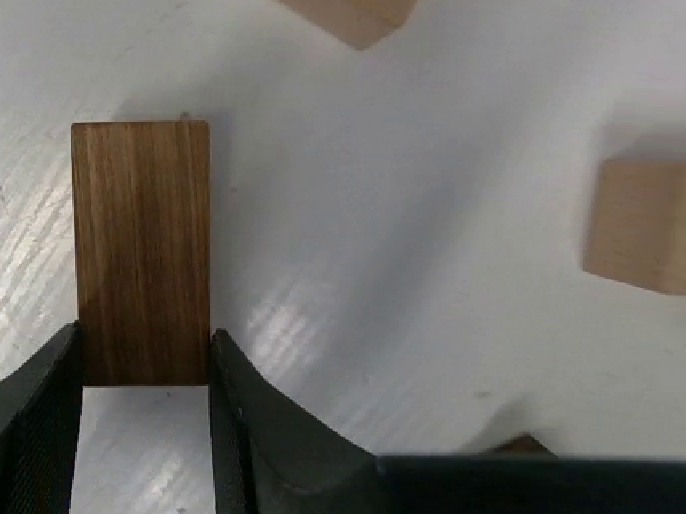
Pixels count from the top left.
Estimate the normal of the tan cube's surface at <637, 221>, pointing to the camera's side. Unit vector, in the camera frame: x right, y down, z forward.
(-0.95, -0.10, -0.29)
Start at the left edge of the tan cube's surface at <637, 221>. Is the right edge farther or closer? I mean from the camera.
closer
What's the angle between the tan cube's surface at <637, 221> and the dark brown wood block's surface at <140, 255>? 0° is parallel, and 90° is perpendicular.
89°
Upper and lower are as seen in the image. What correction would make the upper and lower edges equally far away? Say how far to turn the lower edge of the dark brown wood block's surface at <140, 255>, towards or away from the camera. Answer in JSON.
{"turn": "towards", "degrees": 7}
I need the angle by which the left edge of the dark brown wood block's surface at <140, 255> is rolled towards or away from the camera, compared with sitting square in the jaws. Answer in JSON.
{"direction": "towards", "degrees": 2}
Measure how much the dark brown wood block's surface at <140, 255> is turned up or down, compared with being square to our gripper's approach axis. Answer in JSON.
{"direction": "up", "degrees": 42}
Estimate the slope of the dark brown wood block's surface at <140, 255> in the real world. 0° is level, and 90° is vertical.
3°
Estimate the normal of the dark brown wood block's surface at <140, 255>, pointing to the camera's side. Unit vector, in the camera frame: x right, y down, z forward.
(0.29, 0.13, -0.95)
